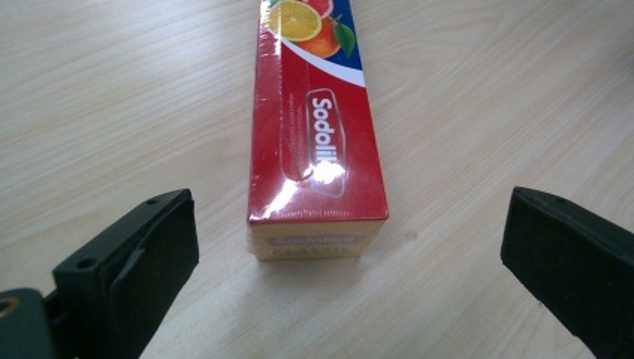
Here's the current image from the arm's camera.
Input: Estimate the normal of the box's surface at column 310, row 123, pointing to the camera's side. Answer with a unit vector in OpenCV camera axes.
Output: x=0.10, y=-0.45, z=-0.89
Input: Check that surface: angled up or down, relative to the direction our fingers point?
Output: up
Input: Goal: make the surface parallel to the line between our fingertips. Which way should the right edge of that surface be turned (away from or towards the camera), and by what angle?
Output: turn it towards the camera by 6 deg
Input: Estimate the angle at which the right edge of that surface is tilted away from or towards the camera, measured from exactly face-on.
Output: away by 6 deg
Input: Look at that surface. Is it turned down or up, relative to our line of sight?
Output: up
